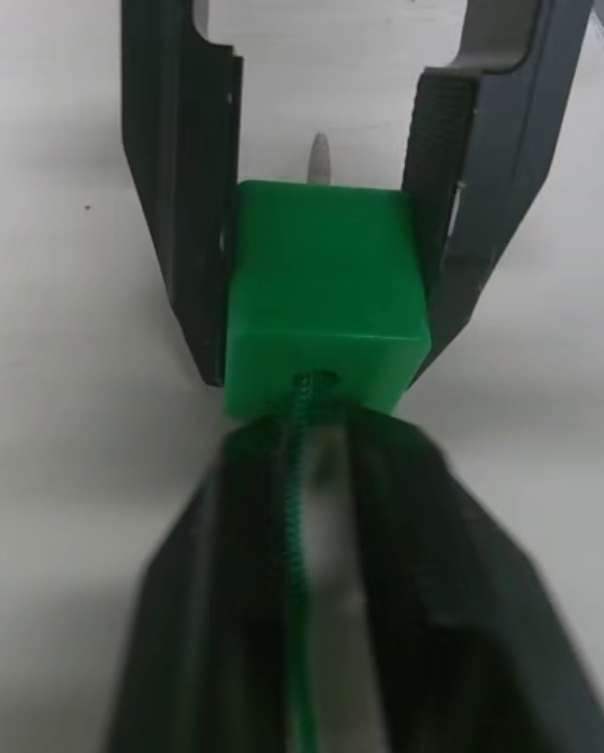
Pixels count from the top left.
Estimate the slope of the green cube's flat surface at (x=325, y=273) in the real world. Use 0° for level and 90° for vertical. 4 degrees
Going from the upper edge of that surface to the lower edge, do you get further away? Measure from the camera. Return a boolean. false
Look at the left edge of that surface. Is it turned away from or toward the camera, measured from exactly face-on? toward the camera
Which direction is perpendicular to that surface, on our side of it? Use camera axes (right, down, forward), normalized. (0.12, -0.44, -0.89)
